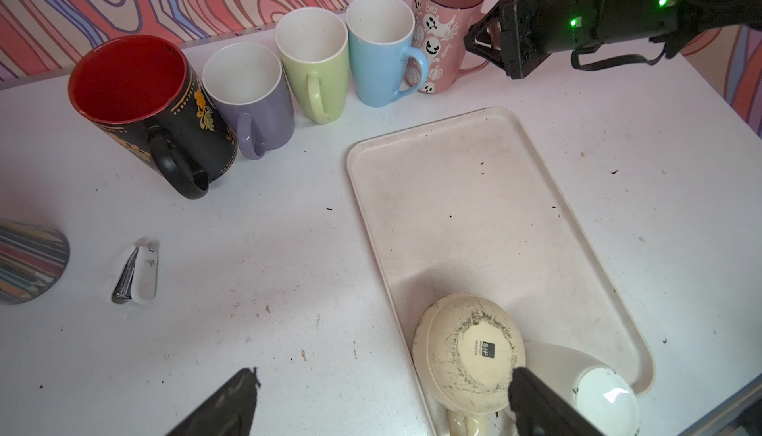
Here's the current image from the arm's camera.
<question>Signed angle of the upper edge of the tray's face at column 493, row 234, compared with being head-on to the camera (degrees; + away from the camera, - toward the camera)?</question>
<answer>21</answer>
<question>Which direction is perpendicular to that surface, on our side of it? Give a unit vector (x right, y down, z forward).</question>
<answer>x=0.06, y=-0.38, z=-0.92</answer>
